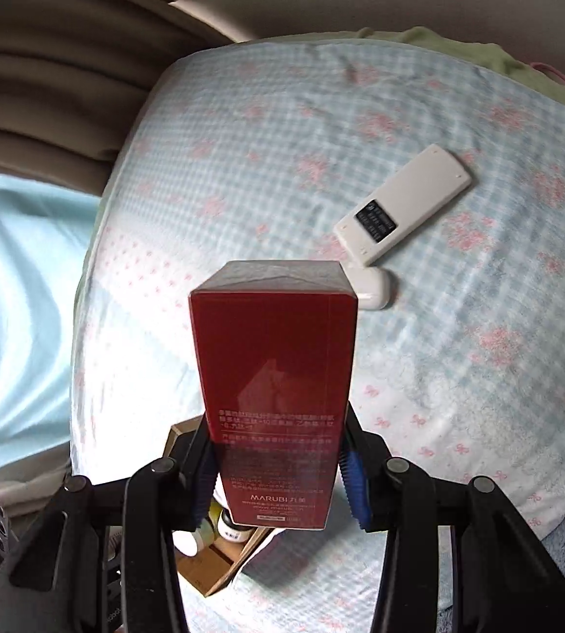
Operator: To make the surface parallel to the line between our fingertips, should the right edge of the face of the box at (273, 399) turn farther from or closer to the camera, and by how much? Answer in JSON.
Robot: {"turn": "farther", "degrees": 5}
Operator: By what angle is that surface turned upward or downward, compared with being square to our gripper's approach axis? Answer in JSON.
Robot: {"direction": "down", "degrees": 8}
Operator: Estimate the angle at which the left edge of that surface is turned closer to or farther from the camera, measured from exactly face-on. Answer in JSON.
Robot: {"direction": "farther", "degrees": 7}
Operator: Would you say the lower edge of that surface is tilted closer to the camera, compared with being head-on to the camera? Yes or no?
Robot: No.
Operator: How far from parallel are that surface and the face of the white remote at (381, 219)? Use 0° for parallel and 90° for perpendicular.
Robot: 20 deg.
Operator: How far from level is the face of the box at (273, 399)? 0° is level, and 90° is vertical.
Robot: 31 deg.
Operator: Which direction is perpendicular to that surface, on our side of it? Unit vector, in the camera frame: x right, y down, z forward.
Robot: x=-0.07, y=0.34, z=-0.94
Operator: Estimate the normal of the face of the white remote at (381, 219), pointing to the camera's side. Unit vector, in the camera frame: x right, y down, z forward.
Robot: x=-0.37, y=0.18, z=-0.91
